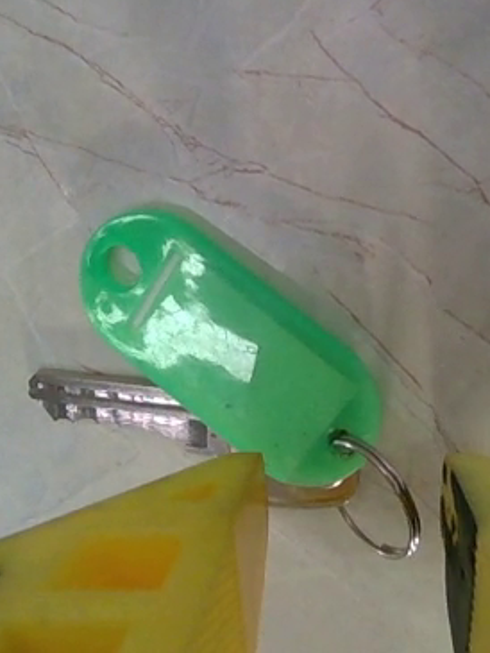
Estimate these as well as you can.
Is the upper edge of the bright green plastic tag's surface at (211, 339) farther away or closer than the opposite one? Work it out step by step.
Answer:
Normal (right, down, forward): (-0.42, 0.24, -0.87)
Result: closer
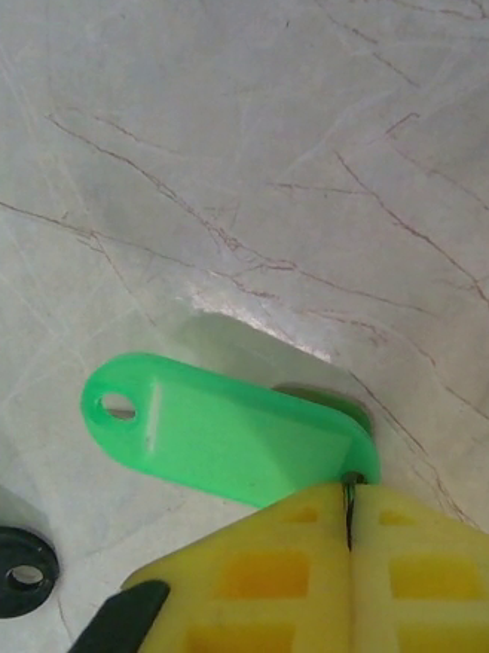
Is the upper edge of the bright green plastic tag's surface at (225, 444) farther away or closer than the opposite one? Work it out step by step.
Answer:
Normal (right, down, forward): (-0.33, 0.30, -0.89)
Result: closer
